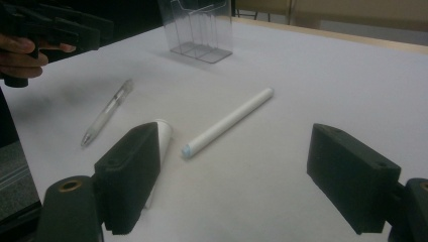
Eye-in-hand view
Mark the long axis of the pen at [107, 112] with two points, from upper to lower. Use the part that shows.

[132, 80] and [81, 146]

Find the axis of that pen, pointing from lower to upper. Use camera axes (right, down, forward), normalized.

(0.14, -0.66, 0.74)

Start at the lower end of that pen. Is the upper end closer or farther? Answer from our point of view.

farther

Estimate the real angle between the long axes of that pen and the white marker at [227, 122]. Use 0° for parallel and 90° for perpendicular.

38 deg

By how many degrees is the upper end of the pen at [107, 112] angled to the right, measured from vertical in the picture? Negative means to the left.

38

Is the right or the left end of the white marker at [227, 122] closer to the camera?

the left end

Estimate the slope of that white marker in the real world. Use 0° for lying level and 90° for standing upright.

0 deg

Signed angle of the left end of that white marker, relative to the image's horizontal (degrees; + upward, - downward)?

-36

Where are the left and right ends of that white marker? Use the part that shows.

[182, 154] and [273, 89]

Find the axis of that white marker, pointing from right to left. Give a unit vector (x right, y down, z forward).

(-0.71, 0.49, -0.50)

